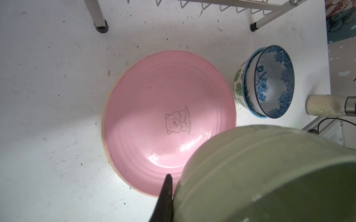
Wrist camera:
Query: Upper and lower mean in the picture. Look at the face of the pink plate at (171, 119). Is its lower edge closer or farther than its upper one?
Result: Farther
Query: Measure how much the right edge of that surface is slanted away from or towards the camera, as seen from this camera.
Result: 19 degrees away from the camera
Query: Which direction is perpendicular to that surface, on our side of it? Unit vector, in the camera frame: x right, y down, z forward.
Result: x=0.37, y=0.09, z=-0.92
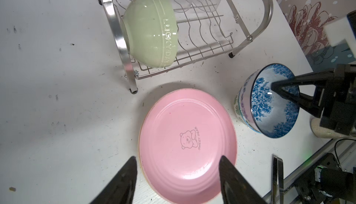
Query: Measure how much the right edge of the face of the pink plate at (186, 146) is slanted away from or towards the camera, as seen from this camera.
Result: 18 degrees away from the camera
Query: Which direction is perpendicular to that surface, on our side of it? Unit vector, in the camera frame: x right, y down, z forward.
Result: x=0.24, y=-0.17, z=-0.96
